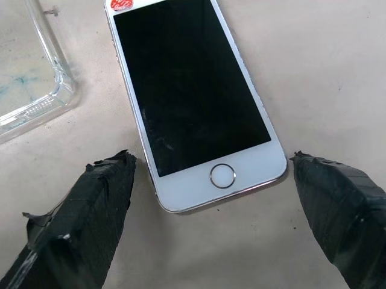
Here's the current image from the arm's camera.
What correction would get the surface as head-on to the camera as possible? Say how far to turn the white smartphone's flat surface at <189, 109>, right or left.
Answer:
turn it right by 2°
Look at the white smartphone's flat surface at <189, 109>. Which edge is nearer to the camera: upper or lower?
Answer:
lower
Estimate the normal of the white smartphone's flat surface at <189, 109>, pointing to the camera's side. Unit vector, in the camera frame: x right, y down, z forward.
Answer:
[-0.02, -0.30, -0.95]
